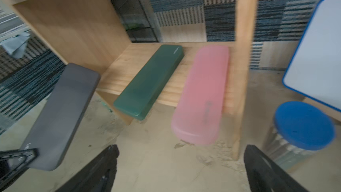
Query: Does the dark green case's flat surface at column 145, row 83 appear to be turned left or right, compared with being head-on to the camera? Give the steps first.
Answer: Normal (right, down, forward): [-0.26, -0.58, -0.77]
Result: Left.
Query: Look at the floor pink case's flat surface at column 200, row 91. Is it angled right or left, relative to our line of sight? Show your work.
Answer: Normal (right, down, forward): [-0.29, -0.62, -0.72]
Result: Left.
